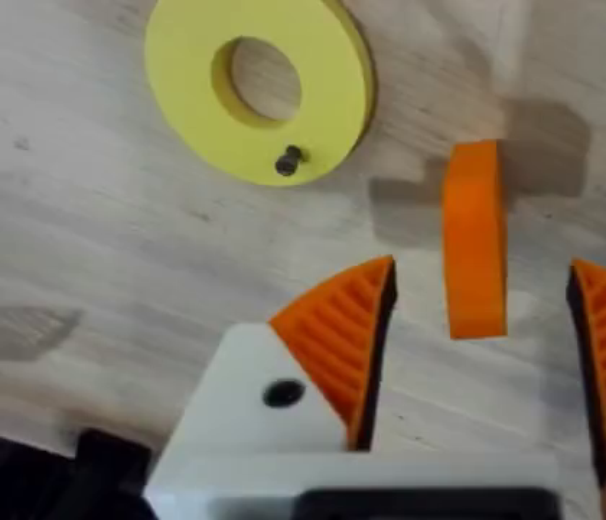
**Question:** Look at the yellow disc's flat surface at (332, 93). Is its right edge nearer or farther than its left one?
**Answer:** Nearer.

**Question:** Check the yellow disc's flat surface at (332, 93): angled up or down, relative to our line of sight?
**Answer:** Down.

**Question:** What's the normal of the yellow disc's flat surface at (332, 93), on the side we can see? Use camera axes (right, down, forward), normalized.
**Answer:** (-0.31, 0.52, -0.79)

